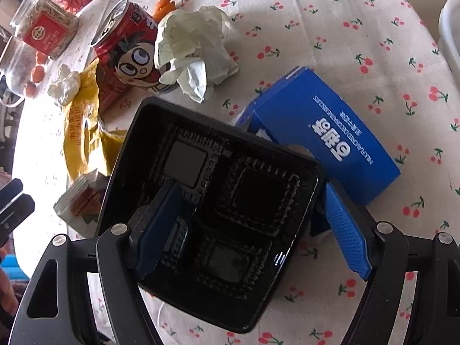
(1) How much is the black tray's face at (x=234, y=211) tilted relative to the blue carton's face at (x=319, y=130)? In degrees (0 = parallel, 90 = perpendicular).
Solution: 10°
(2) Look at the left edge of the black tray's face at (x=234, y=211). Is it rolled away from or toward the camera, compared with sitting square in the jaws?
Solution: Away
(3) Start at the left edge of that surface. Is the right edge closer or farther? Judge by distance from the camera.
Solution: Closer
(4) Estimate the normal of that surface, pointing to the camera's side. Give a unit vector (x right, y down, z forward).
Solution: x=-0.27, y=-0.03, z=-0.96
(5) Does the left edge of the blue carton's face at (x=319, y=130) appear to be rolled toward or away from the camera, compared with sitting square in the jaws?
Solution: Away
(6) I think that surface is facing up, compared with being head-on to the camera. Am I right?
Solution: Yes
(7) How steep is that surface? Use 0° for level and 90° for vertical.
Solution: 4°
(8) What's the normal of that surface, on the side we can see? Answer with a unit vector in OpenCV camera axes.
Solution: x=-0.41, y=-0.12, z=-0.90
